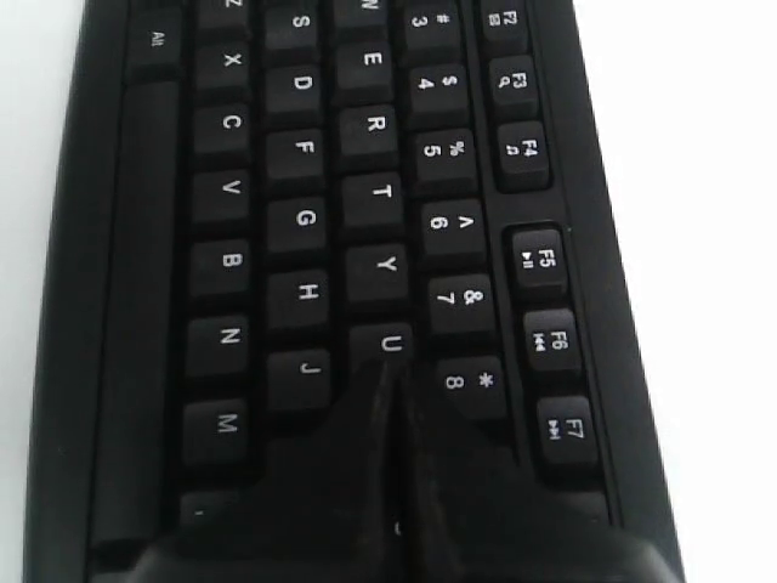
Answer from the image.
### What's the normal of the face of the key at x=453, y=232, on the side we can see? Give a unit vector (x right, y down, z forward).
x=-0.06, y=-0.29, z=-0.96

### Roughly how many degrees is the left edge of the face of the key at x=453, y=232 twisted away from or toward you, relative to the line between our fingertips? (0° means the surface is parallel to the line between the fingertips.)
5° away

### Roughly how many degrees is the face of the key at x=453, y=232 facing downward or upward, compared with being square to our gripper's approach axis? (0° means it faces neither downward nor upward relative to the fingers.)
39° up

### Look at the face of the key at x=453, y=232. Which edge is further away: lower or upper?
upper

